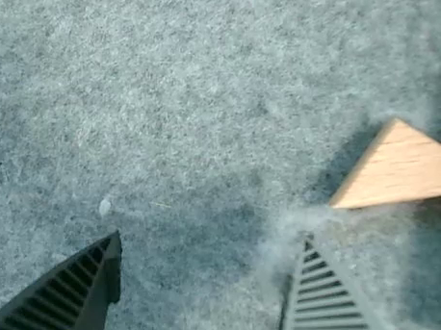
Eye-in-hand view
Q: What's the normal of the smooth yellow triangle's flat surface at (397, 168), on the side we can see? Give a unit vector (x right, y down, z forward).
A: x=-0.03, y=-0.16, z=-0.99
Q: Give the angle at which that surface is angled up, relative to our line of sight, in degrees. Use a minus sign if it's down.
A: 9
